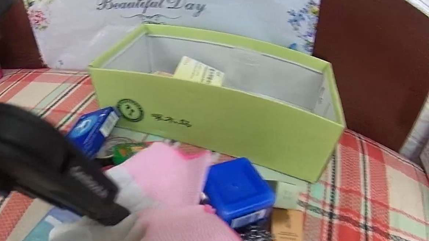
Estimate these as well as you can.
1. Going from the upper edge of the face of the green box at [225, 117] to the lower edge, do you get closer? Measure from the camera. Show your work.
Normal (right, down, forward): [-0.26, 0.60, -0.76]
Result: No.
